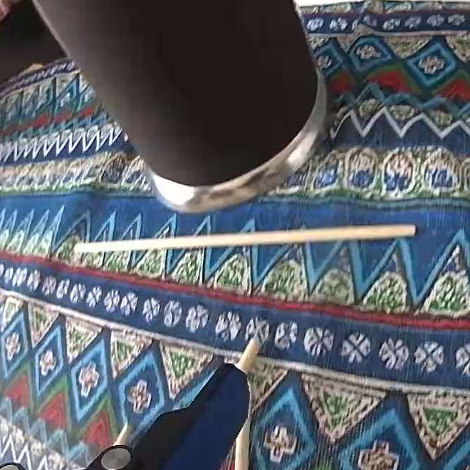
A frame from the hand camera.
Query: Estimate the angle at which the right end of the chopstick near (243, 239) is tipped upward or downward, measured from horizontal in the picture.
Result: upward by 3 degrees
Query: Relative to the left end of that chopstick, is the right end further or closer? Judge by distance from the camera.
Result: closer
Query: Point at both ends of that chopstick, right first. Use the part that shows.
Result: (415, 230) and (73, 249)
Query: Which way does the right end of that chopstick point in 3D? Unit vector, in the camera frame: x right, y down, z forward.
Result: (0.89, -0.05, -0.45)
